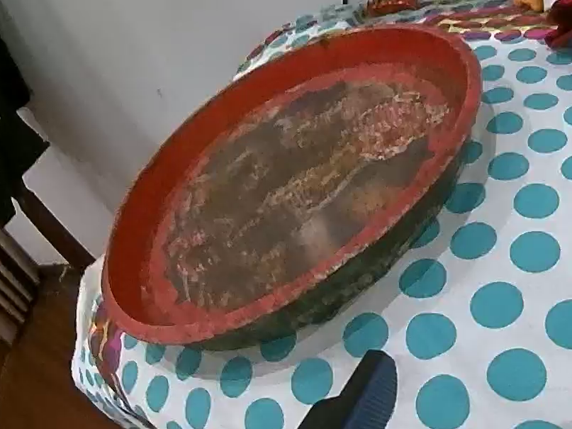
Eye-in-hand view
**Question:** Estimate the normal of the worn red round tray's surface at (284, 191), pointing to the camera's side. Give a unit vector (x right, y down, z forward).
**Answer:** (-0.50, -0.66, -0.56)

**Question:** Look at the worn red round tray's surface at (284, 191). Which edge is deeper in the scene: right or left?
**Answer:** left

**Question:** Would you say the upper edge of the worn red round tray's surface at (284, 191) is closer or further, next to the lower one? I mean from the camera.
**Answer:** further

